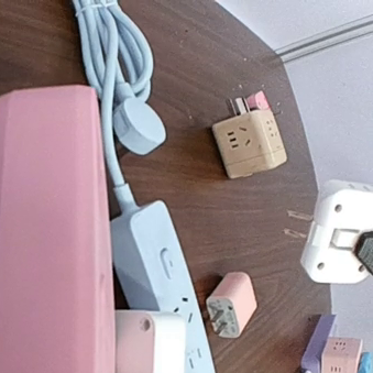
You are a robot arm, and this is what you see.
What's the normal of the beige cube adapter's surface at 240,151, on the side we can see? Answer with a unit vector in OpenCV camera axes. x=-0.48, y=0.20, z=-0.85
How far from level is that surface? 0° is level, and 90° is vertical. 90 degrees.
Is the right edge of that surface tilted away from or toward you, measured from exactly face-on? Toward.
